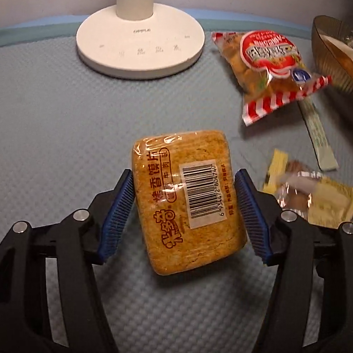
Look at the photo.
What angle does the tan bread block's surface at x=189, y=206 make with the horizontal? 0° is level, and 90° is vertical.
19 degrees

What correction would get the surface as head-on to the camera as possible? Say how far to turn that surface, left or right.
Turn it 14 degrees left

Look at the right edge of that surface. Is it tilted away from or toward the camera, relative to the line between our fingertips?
Away

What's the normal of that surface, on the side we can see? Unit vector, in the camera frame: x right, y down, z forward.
(0.18, -0.03, -0.98)

